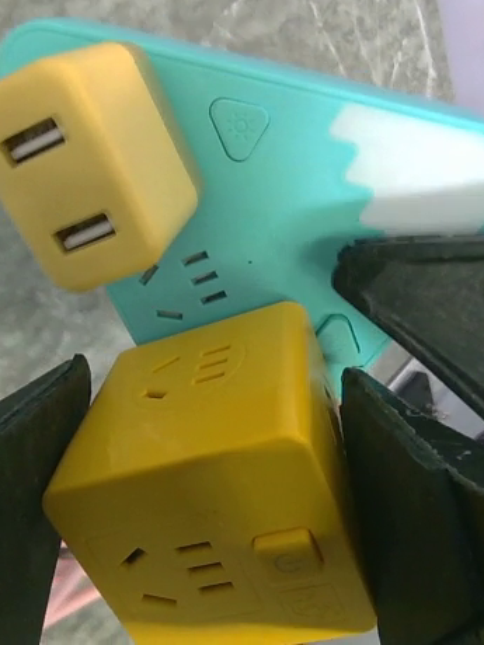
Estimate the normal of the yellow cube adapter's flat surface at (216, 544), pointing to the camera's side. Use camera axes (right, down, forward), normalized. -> (-0.08, 0.43, -0.90)
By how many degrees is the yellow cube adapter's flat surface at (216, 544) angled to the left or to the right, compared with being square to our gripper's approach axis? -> left by 4°
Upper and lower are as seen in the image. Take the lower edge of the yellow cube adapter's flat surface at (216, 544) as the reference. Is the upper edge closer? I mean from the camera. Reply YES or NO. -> YES
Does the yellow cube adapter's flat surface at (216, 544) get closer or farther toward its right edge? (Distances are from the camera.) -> closer
